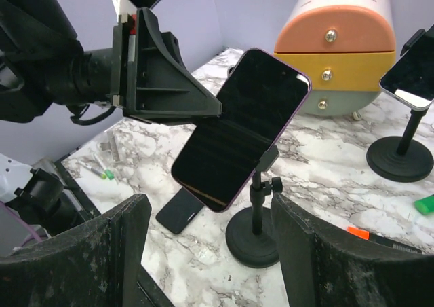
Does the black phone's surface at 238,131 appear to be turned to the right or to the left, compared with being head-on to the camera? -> left
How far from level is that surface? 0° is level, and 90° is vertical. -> 42 degrees
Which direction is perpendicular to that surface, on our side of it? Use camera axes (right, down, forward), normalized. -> [-0.31, -0.01, -0.95]
